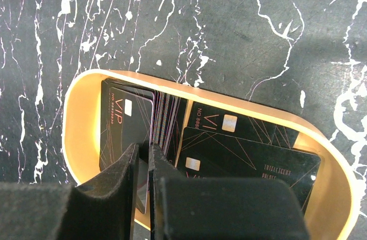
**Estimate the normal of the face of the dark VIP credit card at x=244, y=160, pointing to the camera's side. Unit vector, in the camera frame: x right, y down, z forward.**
[-0.39, 0.15, -0.91]

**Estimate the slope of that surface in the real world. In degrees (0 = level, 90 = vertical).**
1 degree

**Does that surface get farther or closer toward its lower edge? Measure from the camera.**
farther

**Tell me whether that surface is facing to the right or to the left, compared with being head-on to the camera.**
left

